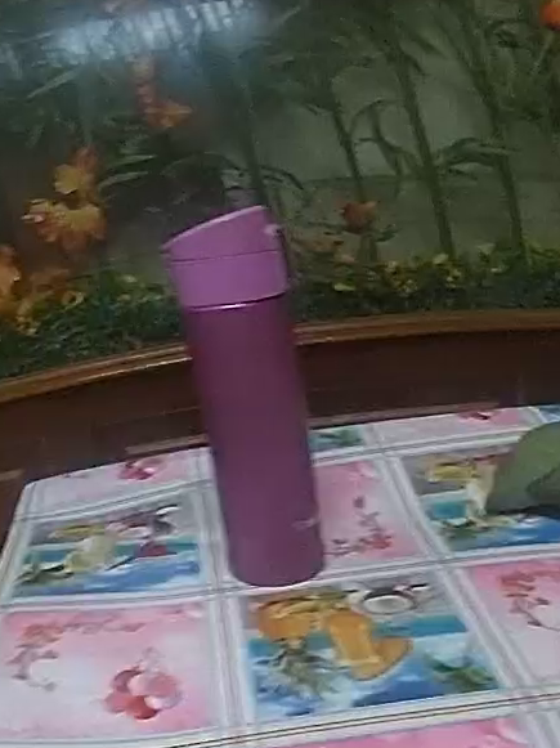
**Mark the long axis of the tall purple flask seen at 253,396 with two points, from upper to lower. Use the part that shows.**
216,210 and 278,585

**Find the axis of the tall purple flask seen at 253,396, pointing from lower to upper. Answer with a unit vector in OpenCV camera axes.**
(-0.11, -0.97, -0.24)

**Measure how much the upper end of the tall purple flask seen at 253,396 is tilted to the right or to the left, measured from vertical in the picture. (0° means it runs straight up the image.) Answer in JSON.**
{"direction": "left", "degrees": 9}

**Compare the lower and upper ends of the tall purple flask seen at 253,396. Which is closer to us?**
the upper end

